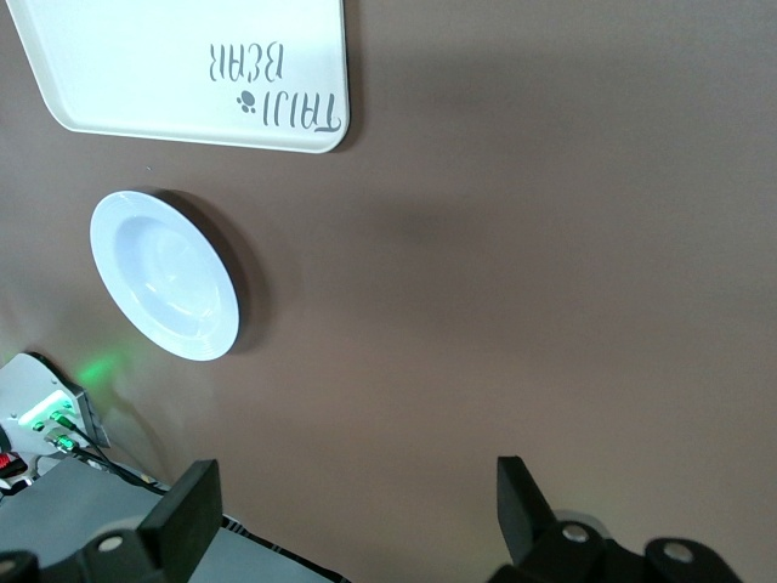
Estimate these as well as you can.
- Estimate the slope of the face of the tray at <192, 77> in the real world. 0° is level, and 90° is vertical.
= 1 degree
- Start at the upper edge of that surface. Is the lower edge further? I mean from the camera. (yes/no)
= yes
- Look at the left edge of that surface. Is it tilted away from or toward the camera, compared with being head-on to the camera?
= away from the camera
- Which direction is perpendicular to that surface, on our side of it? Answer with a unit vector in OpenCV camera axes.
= [-0.42, 0.45, -0.79]
